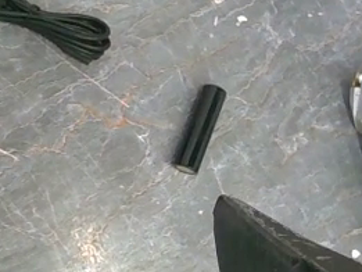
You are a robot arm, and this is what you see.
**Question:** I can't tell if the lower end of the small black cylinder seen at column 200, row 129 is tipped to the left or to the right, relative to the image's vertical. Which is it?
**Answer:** left

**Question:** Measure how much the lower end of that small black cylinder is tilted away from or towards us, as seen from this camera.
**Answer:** towards by 18°

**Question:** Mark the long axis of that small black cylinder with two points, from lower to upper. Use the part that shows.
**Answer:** column 184, row 172 and column 215, row 85

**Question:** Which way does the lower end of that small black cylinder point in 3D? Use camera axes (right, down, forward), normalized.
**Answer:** x=-0.32, y=0.90, z=-0.29

